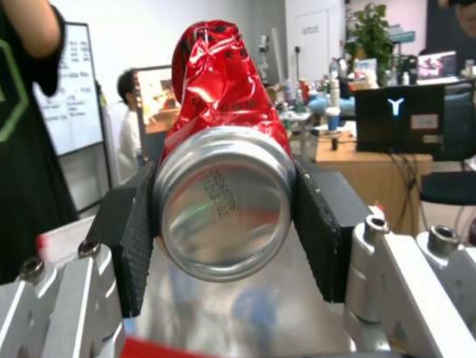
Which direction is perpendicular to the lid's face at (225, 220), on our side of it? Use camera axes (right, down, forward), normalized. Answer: [0.16, 0.47, -0.87]
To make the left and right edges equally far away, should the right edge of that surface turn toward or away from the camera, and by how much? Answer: turn it 8° toward the camera
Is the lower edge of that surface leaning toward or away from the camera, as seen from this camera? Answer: away
